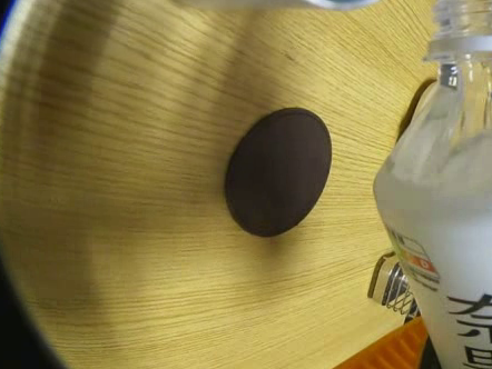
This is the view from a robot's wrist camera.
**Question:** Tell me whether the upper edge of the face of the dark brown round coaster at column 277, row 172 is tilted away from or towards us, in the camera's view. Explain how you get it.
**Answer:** Normal (right, down, forward): (0.56, 0.33, -0.76)
Result: towards

